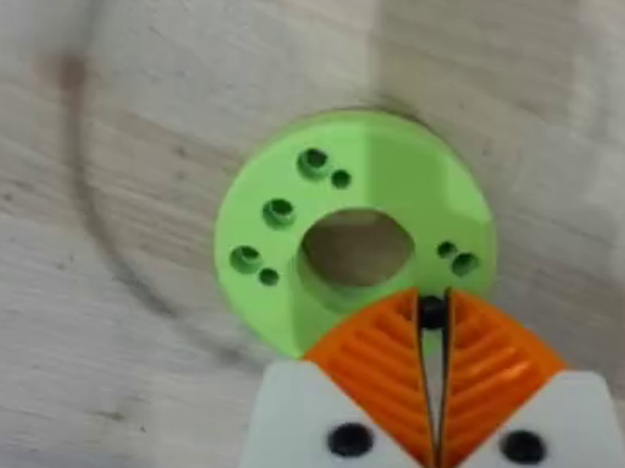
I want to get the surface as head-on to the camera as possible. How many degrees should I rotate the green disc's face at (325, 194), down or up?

turn it 19 deg up

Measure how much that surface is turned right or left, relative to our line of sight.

4 deg left

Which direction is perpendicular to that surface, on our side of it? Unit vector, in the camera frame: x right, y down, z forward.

(-0.08, 0.39, -0.92)

